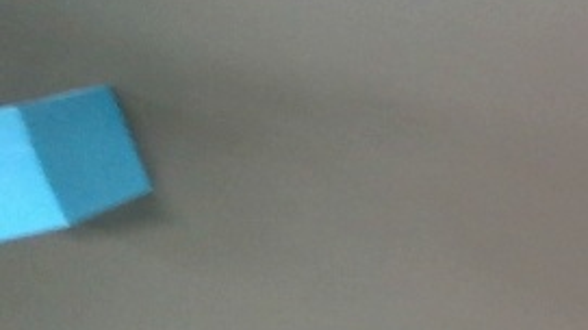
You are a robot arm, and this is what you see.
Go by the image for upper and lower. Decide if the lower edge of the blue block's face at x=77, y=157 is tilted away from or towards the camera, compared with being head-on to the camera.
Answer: towards the camera
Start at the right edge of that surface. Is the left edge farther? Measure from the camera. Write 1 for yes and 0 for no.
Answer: 0
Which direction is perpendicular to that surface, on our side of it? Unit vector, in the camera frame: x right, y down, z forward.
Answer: (0.79, -0.21, -0.58)
